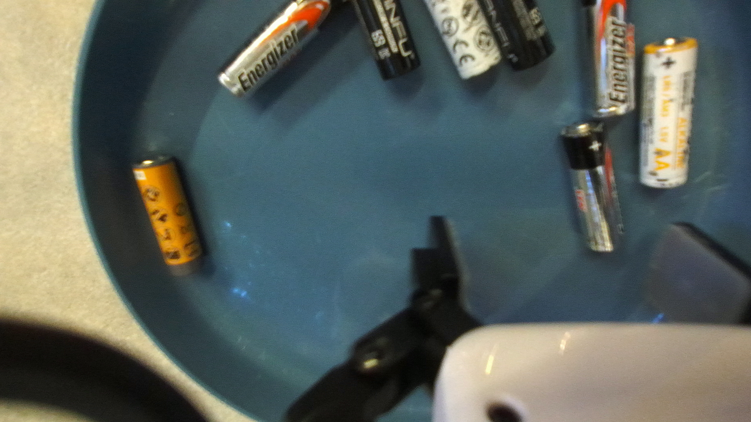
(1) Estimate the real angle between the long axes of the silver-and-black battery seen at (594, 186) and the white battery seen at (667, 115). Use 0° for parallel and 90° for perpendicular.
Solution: 8°
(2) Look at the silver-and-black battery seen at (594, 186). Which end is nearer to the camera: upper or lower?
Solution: upper
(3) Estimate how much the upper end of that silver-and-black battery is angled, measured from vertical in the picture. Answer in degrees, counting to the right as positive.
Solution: -10
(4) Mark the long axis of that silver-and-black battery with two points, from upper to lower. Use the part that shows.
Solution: (583, 122) and (605, 252)
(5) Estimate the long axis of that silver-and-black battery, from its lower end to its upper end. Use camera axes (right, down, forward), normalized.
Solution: x=-0.36, y=-0.83, z=-0.42
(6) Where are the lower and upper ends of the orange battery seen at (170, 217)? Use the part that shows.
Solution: (188, 273) and (150, 159)
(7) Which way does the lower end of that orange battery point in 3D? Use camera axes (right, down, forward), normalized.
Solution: x=0.10, y=0.90, z=0.42
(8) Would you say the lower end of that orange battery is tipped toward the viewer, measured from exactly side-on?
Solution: no
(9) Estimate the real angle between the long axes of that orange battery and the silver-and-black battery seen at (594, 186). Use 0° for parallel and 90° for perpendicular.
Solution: 16°
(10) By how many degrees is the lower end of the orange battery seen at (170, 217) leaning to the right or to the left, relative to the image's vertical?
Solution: 18° right
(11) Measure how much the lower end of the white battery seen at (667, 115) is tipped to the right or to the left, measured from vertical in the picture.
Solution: 2° left
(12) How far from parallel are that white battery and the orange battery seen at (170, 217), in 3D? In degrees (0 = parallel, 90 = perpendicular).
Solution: 8°
